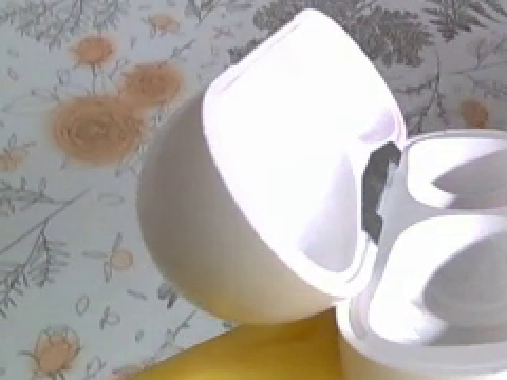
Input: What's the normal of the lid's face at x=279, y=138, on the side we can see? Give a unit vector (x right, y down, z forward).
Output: x=0.73, y=-0.51, z=-0.46
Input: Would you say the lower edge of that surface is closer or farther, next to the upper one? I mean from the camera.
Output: Closer
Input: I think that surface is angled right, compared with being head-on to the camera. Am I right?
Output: Yes
